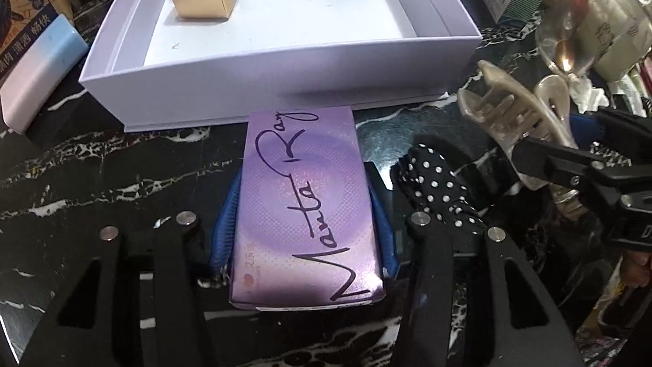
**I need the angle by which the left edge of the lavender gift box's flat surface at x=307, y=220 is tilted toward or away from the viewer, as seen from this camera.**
0°

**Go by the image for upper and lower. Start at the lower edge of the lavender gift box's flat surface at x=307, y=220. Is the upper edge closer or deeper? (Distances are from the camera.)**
deeper

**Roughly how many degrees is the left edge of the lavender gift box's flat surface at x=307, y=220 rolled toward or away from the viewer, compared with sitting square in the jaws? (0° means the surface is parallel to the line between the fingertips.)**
2° away from the viewer

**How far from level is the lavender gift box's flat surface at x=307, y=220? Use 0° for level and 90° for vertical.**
17°

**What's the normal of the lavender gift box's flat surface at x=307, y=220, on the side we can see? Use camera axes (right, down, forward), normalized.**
[0.06, -0.48, -0.88]

